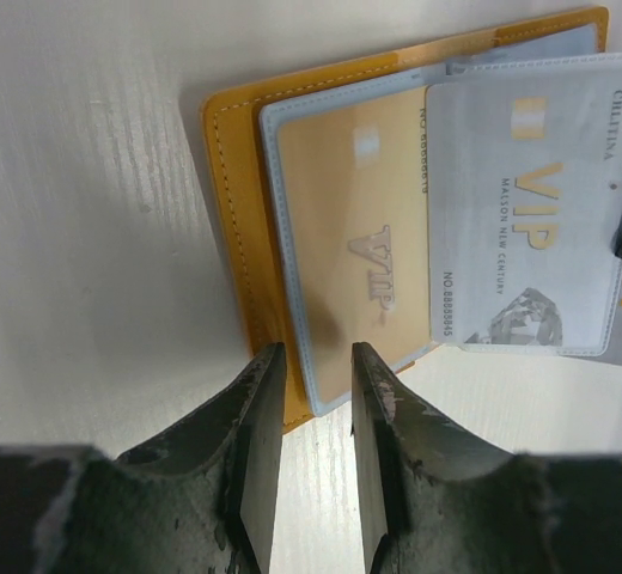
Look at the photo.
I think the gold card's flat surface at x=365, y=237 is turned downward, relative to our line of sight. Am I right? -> Yes
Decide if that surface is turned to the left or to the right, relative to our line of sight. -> To the right
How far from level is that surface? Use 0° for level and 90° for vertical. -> 1°
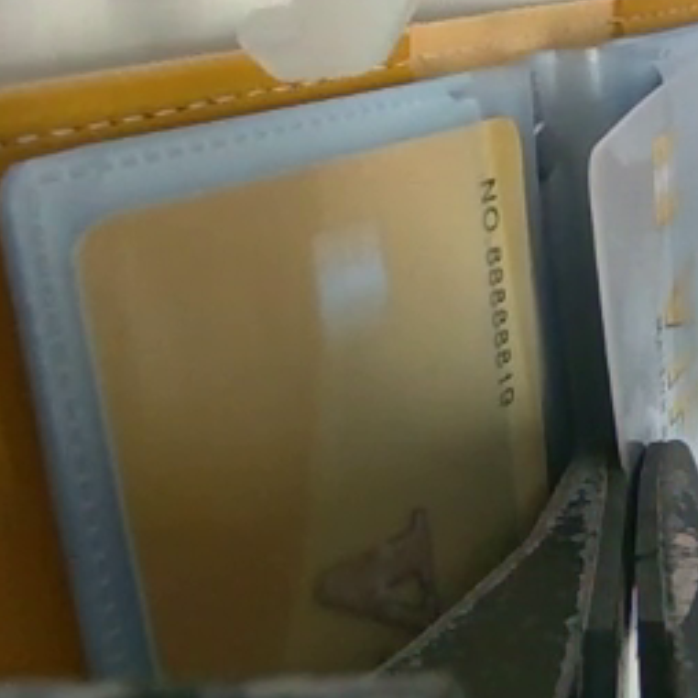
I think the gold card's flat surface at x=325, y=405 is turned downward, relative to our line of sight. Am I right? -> Yes
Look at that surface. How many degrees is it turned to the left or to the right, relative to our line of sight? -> To the right by 41°
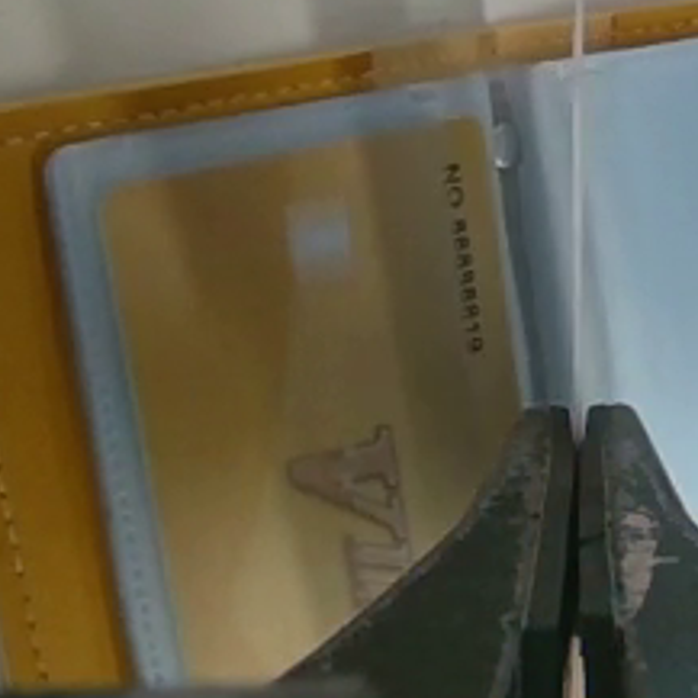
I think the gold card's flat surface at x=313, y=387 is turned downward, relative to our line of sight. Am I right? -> Yes
